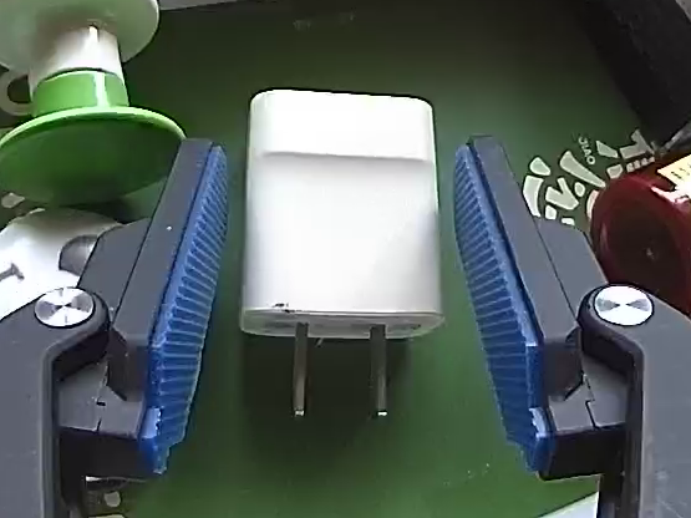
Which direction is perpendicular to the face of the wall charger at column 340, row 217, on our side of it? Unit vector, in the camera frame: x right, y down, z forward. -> (0.14, -0.26, -0.96)
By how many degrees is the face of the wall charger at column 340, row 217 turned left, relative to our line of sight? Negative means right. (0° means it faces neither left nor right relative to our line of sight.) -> -8
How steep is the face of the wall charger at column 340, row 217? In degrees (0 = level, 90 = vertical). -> 2 deg
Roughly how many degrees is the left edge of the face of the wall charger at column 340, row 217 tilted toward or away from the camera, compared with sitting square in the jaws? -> 6 deg toward
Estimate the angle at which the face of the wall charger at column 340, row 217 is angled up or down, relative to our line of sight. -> 19 deg up
